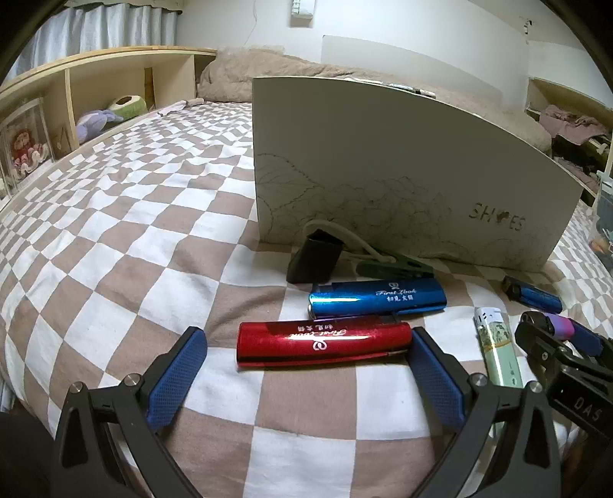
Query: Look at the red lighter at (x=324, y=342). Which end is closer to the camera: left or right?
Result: left
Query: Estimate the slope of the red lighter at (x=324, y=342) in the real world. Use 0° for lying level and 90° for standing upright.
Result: 0°
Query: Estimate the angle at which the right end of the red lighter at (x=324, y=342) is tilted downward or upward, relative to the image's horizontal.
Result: 4° up
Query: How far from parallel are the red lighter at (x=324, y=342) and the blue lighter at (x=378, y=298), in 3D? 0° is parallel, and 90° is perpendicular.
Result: 1°
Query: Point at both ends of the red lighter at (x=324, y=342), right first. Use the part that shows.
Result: (x=412, y=332) and (x=235, y=345)
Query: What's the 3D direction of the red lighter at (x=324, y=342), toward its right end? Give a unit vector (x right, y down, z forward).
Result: (0.99, -0.01, 0.11)
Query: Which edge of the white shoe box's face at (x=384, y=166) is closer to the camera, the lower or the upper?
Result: upper
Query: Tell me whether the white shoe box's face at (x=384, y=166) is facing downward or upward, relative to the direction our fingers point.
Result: down
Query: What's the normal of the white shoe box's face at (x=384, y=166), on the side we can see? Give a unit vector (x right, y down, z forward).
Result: (-0.09, 0.64, -0.76)
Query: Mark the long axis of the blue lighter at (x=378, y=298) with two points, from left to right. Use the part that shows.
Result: (x=308, y=301) and (x=446, y=292)
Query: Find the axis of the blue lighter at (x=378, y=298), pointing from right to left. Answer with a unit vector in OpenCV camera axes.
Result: (-1.00, 0.01, -0.09)
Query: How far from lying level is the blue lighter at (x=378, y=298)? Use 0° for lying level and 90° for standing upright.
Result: 0°
